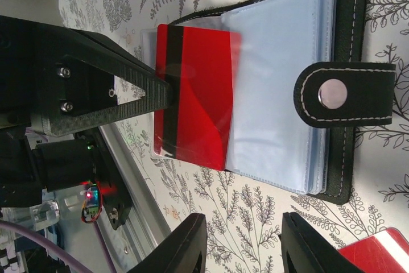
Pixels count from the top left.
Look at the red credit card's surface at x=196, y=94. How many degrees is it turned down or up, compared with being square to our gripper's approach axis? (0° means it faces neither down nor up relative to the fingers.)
13° up
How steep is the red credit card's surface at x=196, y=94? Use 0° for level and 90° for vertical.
23°
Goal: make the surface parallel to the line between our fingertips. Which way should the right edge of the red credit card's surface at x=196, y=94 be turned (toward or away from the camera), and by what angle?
turn it 17° away from the camera
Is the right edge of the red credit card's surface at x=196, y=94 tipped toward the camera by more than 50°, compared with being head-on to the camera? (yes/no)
no
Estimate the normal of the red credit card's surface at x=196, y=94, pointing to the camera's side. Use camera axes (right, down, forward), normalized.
(-0.46, 0.20, -0.86)
